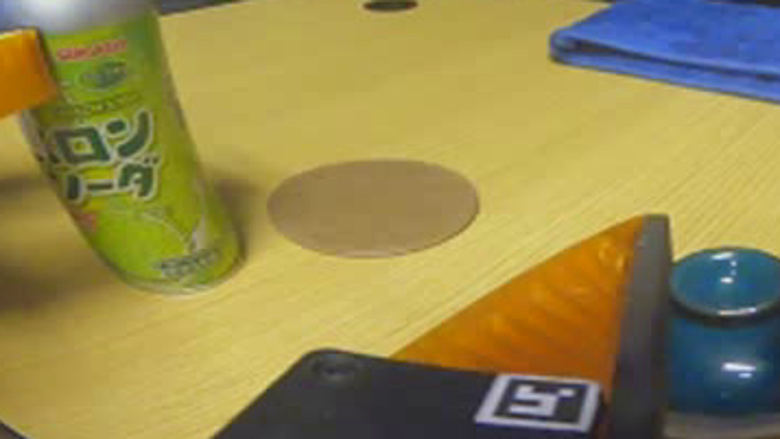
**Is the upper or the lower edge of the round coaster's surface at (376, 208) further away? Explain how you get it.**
Normal (right, down, forward): x=-0.17, y=-0.81, z=-0.56
Result: Upper.

